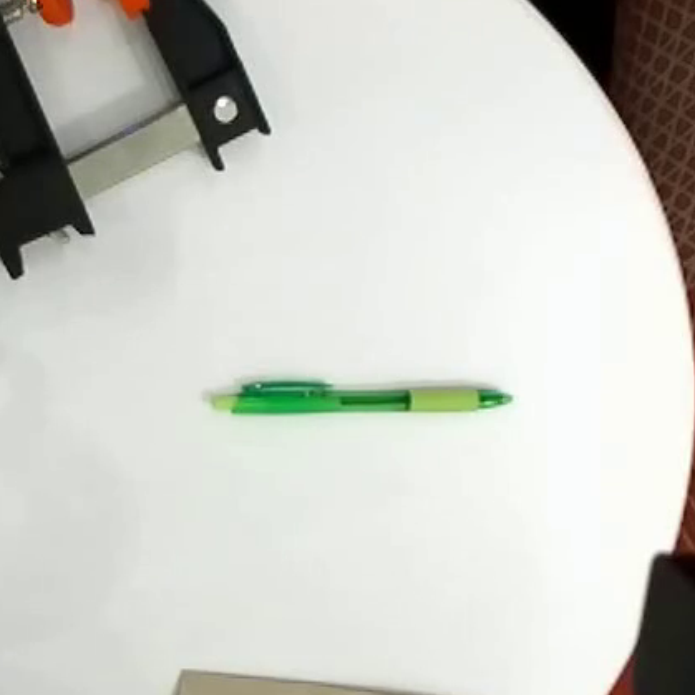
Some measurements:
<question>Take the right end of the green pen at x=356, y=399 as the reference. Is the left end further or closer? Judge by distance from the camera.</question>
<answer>Closer</answer>
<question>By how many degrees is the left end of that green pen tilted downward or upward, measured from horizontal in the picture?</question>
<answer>1° upward</answer>
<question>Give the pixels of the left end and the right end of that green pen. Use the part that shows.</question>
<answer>x=209, y=397 and x=511, y=401</answer>
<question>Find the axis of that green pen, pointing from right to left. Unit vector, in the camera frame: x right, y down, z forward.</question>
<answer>[-0.96, -0.02, -0.27]</answer>
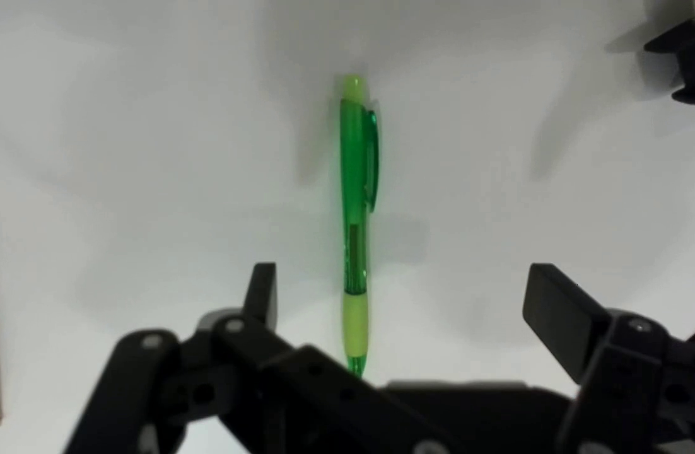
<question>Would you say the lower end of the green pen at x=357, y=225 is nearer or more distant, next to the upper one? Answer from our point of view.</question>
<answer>More distant</answer>
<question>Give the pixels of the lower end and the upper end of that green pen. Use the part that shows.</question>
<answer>x=354, y=375 and x=360, y=74</answer>
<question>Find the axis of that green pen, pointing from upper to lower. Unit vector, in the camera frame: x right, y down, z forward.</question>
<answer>[-0.01, 0.93, 0.37]</answer>
